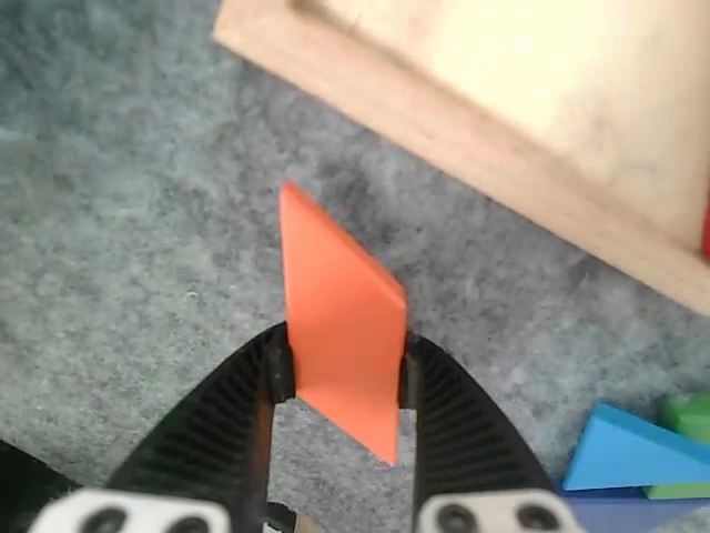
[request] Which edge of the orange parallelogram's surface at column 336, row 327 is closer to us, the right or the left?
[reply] the right edge
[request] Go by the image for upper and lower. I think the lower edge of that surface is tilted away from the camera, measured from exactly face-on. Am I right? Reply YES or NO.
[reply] YES
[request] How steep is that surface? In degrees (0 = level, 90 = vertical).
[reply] 8 degrees
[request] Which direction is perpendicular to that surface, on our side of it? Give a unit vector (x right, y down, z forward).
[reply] x=-0.20, y=0.55, z=-0.81
